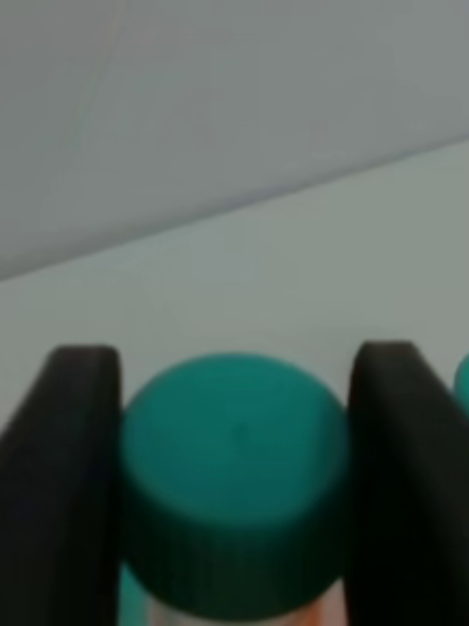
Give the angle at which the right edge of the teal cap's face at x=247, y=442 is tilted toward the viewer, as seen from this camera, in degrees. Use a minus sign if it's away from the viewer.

-5

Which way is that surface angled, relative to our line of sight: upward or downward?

up

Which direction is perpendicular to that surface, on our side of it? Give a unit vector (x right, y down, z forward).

[0.05, -0.81, -0.58]

